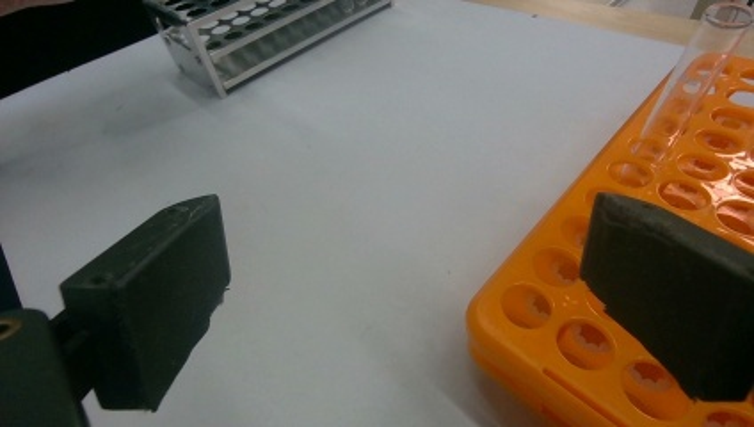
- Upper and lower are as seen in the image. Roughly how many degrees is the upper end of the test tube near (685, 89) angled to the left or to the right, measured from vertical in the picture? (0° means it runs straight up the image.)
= right by 30°
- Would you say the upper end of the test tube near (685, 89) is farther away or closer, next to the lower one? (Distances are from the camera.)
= closer
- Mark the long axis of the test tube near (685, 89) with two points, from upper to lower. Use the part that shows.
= (737, 3) and (645, 160)
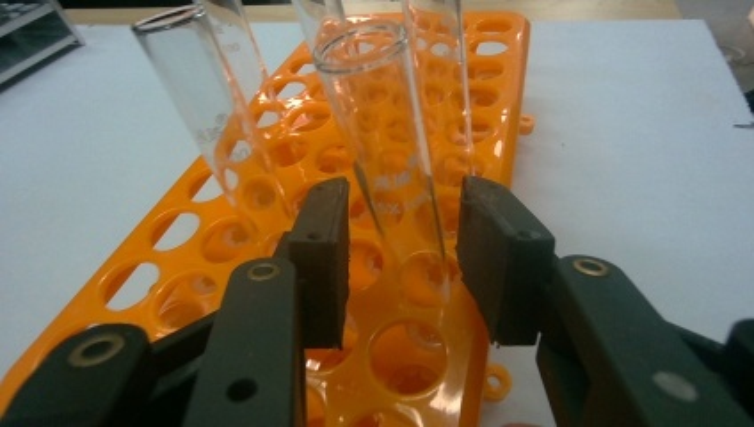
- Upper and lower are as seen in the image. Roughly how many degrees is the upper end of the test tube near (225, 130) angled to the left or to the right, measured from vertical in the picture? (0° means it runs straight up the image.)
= left by 26°
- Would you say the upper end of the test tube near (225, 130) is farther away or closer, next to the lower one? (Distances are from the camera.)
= closer
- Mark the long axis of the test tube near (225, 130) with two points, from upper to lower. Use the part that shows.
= (166, 11) and (273, 229)
